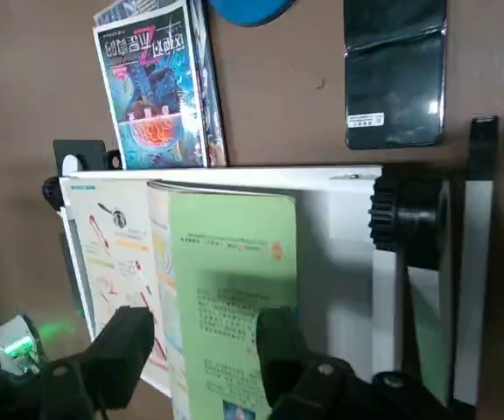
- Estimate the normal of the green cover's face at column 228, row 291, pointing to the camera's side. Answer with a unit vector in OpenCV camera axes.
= x=-0.45, y=0.21, z=-0.87
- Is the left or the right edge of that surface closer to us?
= the right edge
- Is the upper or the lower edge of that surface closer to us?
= the upper edge
